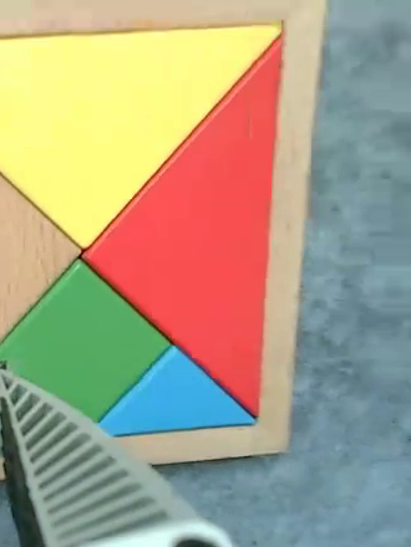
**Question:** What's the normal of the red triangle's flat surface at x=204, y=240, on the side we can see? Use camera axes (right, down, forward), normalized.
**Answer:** (0.40, 0.19, -0.90)

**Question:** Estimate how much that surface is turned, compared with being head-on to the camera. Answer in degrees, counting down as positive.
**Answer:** 9

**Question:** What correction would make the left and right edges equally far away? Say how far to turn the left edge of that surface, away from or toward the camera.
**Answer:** Turn it 24° away from the camera.

